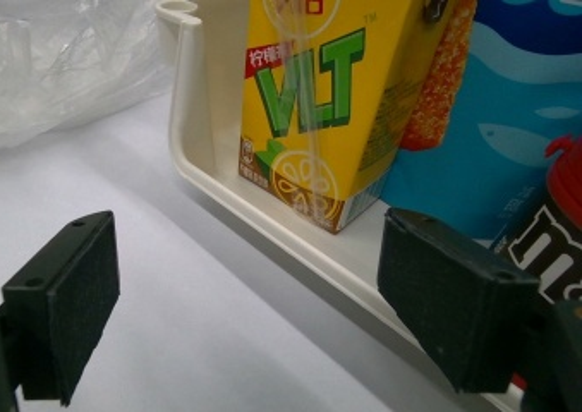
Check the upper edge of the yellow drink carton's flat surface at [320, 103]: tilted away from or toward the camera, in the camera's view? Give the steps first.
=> Normal (right, down, forward): [-0.57, 0.43, -0.70]
Result: toward the camera
